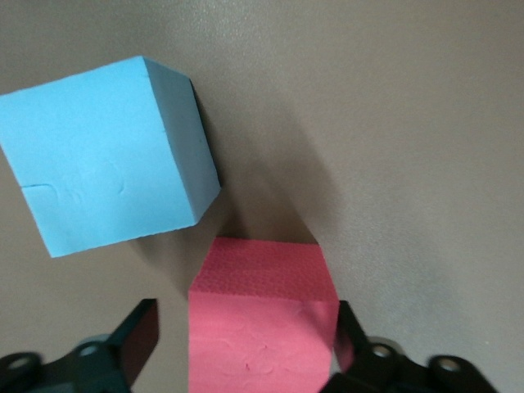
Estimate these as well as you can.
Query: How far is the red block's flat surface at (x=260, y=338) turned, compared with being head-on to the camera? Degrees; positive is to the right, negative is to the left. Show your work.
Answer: Normal (right, down, forward): [-0.03, 0.23, -0.97]
Result: -2
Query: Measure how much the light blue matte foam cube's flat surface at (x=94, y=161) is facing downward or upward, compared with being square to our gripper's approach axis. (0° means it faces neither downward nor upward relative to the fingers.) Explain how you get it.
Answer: Normal (right, down, forward): [-0.04, 0.24, -0.97]
Fingers: [0.01, -0.08, 1.00]
Result: 10 degrees downward
